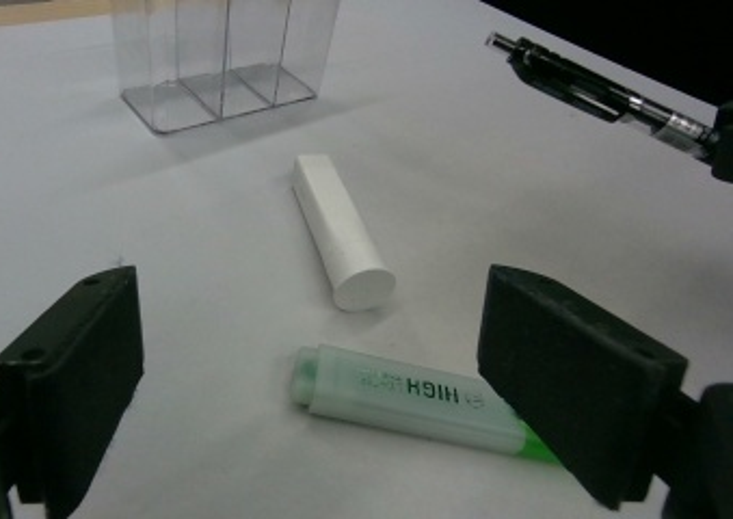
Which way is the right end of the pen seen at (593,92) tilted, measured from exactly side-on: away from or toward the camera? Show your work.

Ends: right (720,152); left (486,41)
Axis, left to right (right, down, forward): [0.87, 0.48, 0.08]
Result: Away.

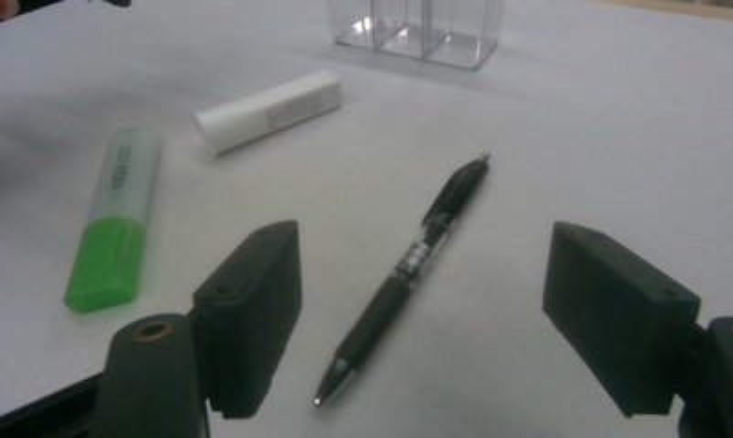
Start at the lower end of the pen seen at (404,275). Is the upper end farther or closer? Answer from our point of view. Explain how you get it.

Ends: upper (484,151); lower (318,406)
Axis, lower to upper (right, down, forward): [0.53, -0.64, 0.56]
Result: Farther.

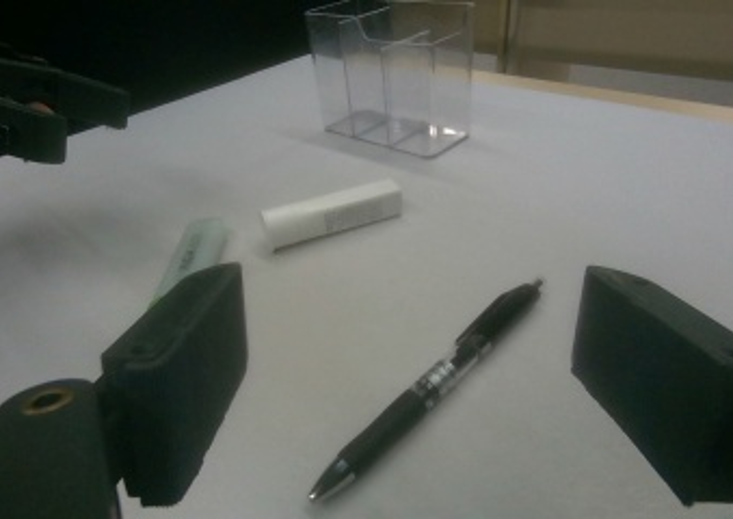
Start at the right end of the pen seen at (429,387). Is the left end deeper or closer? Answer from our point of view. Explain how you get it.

Ends: left (312,504); right (539,277)
Axis, right to left (right, down, forward): [-0.69, 0.48, -0.54]
Result: Closer.

